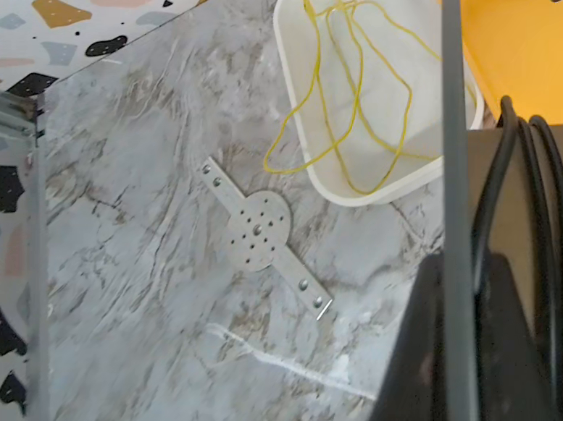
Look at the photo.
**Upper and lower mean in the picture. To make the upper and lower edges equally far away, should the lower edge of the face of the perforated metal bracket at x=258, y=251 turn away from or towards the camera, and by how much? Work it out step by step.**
Normal (right, down, forward): (-0.50, -0.18, -0.84)
Result: turn it away from the camera by 9 degrees

